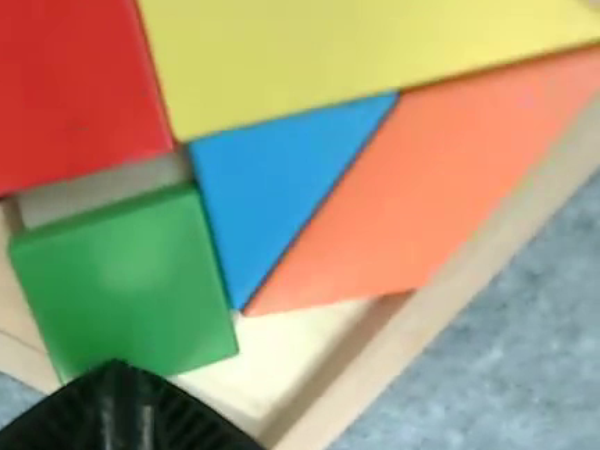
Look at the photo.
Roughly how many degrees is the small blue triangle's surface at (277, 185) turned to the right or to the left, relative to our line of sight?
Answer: right by 4 degrees
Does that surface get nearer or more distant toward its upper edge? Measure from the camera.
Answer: nearer
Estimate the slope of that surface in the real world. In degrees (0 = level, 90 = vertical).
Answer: 2 degrees
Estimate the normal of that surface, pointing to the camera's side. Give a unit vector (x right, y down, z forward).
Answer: (0.09, 0.42, -0.90)
